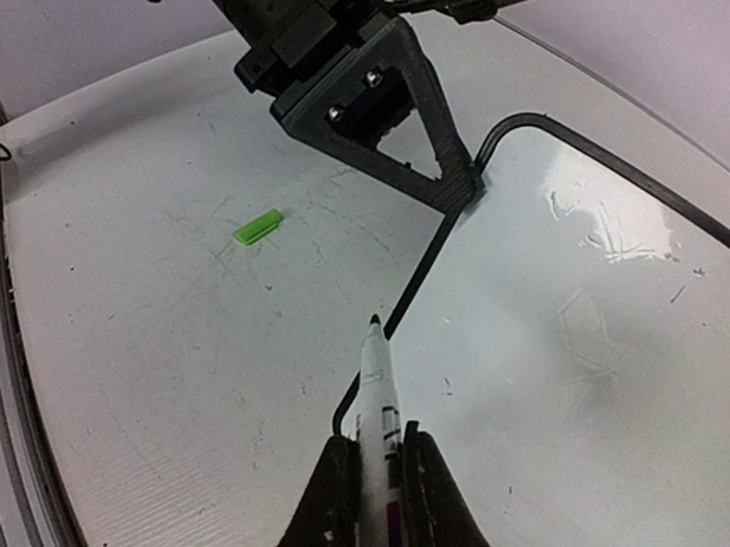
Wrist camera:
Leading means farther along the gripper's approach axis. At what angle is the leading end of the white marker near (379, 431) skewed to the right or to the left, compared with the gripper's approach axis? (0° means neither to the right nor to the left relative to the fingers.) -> 0 degrees
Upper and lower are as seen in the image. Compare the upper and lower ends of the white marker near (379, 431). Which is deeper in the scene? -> The upper end
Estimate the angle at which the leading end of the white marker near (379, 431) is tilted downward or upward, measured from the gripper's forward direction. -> Downward by 7 degrees
